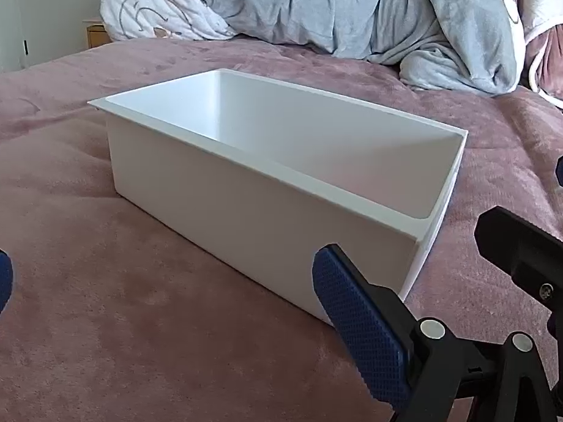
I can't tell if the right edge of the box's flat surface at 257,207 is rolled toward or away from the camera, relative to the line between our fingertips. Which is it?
Toward
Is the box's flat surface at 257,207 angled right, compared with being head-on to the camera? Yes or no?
No
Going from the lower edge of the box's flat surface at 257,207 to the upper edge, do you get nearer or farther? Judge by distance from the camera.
Nearer
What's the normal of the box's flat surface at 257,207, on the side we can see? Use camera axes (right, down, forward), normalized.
x=-0.58, y=0.48, z=-0.66
